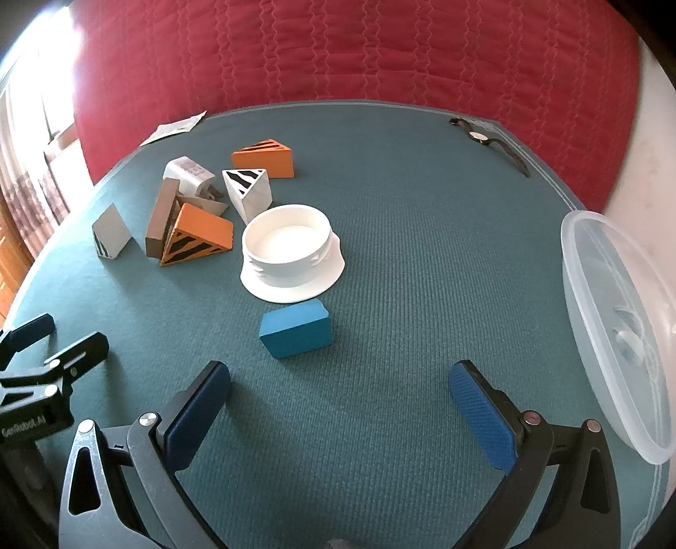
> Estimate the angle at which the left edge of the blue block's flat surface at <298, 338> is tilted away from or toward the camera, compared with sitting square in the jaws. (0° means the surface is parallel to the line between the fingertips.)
Toward the camera by 14 degrees.
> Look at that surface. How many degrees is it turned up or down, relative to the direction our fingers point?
Down by 29 degrees.
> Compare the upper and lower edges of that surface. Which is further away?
The lower edge.
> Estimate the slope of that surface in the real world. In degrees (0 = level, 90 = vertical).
82 degrees.
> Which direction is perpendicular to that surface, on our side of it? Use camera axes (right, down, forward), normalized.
[0.24, 0.64, -0.73]
